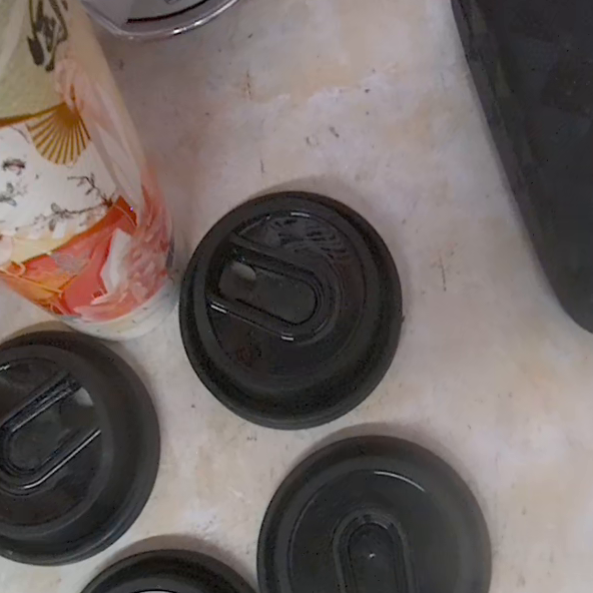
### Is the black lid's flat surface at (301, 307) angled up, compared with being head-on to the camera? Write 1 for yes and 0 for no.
1

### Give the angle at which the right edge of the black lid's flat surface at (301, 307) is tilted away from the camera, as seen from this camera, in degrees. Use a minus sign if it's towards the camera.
-4

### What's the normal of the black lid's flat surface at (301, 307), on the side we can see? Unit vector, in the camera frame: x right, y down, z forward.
x=-0.07, y=-0.35, z=-0.93

